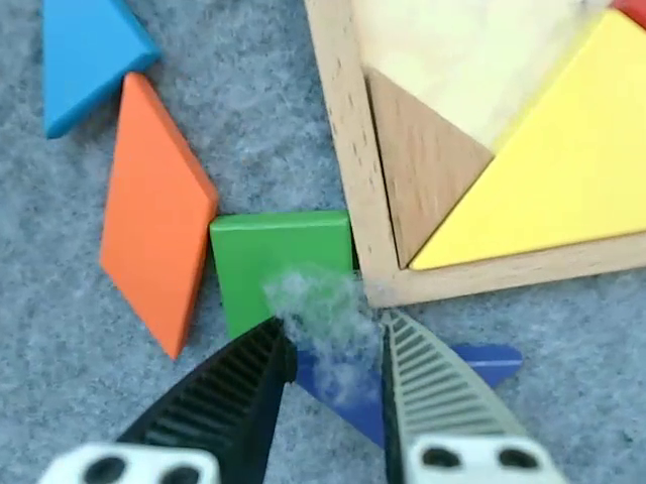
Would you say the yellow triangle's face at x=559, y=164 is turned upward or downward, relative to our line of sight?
down

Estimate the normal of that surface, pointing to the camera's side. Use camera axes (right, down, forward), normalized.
[-0.08, 0.32, -0.94]

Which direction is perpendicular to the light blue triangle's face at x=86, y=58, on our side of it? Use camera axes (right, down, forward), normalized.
[-0.11, 0.31, -0.94]

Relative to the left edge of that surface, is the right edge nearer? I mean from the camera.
yes

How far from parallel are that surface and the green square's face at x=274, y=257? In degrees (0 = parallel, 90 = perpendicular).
1 deg

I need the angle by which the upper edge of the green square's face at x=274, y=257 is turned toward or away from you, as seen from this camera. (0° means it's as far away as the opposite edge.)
toward by 22 deg

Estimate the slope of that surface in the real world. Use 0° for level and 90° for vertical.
1 deg

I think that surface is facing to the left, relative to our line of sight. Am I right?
yes

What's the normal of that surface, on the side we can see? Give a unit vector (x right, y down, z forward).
[-0.10, 0.33, -0.94]

